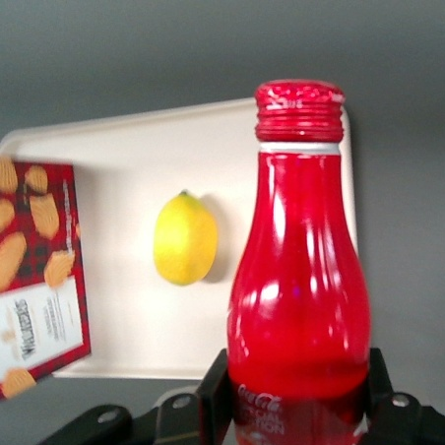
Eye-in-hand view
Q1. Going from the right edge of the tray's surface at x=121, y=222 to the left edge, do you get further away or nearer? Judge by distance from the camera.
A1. further away

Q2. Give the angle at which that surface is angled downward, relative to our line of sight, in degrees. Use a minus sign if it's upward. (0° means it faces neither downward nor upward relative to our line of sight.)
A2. 3

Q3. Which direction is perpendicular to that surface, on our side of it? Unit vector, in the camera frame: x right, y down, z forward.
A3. (-0.43, 0.04, -0.90)

